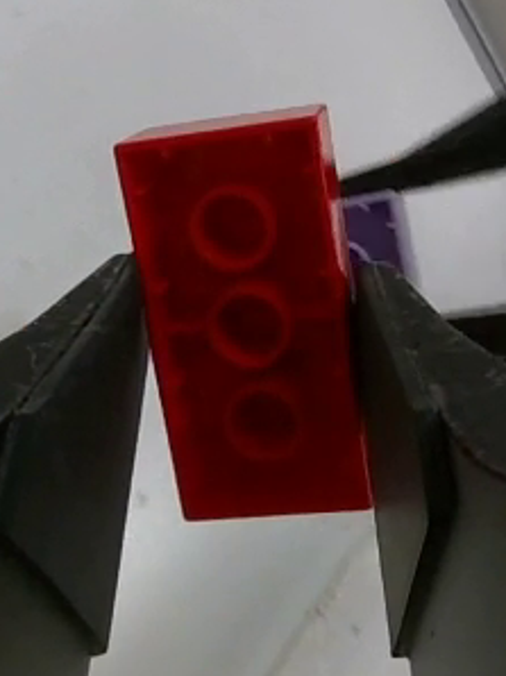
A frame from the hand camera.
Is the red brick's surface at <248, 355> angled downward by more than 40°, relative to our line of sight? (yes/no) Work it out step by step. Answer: Normal (right, down, forward): [-0.13, 0.31, -0.94]
Result: No.
